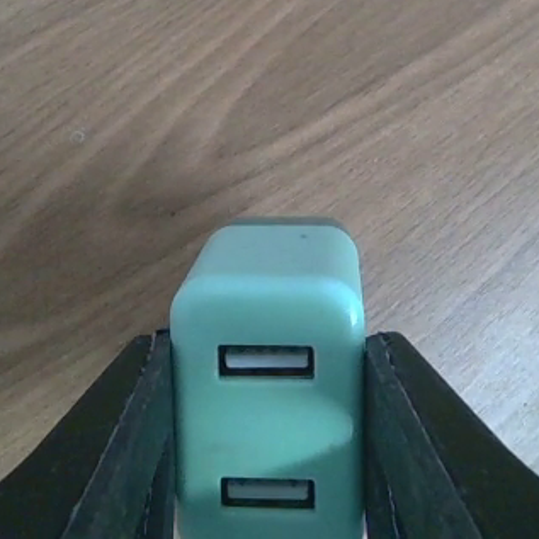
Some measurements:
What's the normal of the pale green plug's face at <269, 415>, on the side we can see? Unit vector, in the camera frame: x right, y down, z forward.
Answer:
(-0.07, 0.25, -0.97)
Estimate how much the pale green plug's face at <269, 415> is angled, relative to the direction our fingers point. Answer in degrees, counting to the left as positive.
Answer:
4
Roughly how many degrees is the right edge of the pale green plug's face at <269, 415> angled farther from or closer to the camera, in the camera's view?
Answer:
4 degrees closer.
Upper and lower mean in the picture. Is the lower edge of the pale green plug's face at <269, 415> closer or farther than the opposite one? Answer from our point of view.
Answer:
Farther.
